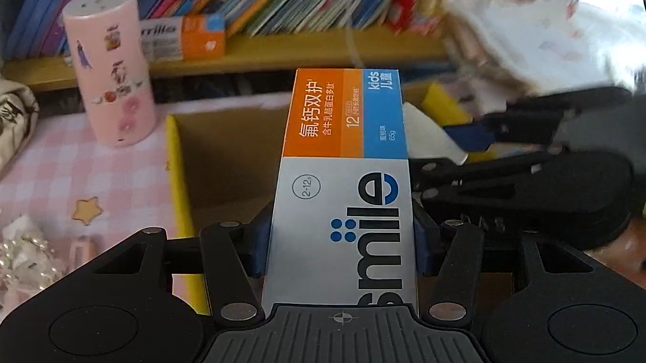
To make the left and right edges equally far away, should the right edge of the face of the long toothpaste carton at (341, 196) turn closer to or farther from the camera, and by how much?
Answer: 0 degrees
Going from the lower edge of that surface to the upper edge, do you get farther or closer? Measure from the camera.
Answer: farther
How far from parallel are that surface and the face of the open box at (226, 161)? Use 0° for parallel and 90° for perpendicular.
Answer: 83 degrees
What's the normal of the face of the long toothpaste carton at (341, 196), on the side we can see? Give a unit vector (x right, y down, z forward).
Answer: [-0.05, -0.48, -0.88]
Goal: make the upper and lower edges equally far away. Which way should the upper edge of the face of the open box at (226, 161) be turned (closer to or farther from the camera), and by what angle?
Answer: turn it 46 degrees farther from the camera
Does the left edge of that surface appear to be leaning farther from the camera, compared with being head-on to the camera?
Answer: no
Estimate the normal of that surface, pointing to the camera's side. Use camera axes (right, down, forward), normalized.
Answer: [0.36, 0.74, -0.57]
